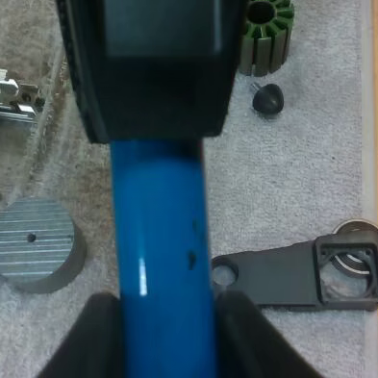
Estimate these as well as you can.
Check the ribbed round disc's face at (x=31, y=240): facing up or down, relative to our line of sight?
Up.
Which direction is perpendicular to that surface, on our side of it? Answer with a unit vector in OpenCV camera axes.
[-0.05, -0.39, -0.92]
